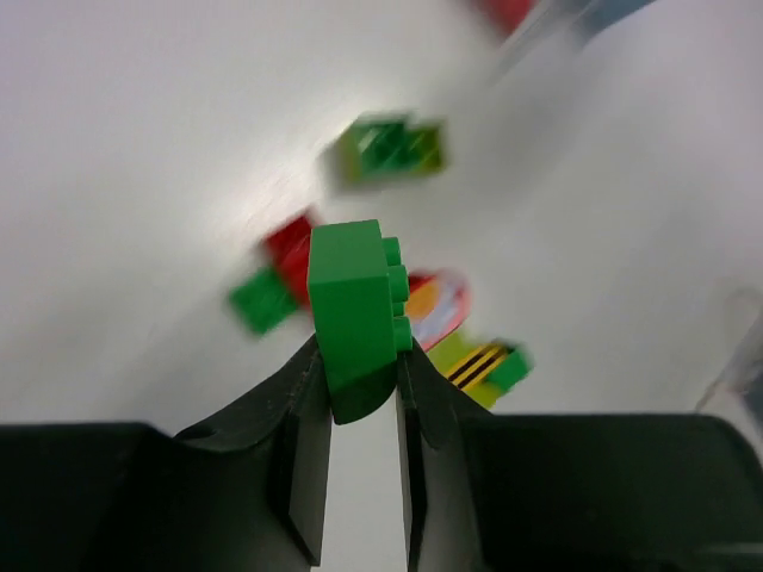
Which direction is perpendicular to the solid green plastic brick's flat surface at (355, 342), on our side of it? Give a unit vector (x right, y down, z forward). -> [0.06, 0.55, -0.83]
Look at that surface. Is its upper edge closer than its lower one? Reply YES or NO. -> YES
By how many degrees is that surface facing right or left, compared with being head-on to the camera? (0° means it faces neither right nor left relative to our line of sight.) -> Right by 1 degree
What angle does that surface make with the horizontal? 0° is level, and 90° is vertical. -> 35 degrees
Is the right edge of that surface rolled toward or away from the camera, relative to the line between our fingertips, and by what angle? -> Away by 4 degrees
